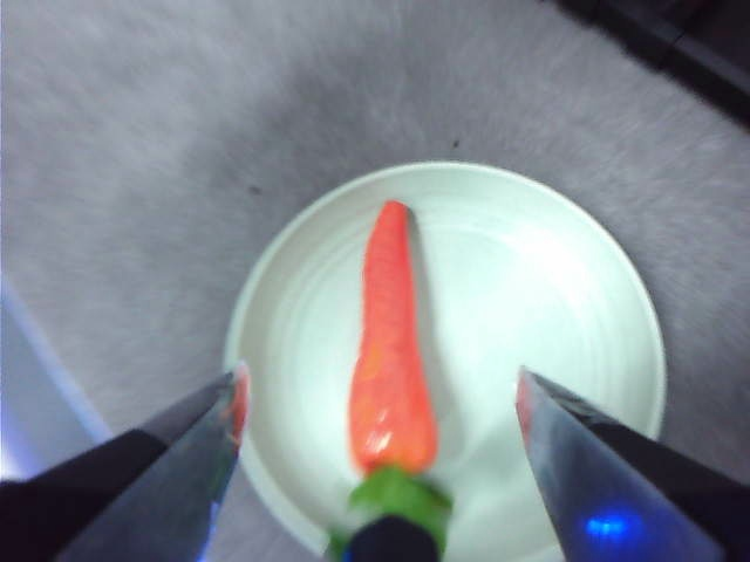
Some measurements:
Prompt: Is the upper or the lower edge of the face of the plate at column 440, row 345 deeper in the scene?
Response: upper

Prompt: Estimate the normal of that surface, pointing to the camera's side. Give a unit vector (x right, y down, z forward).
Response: (-0.17, -0.29, -0.94)

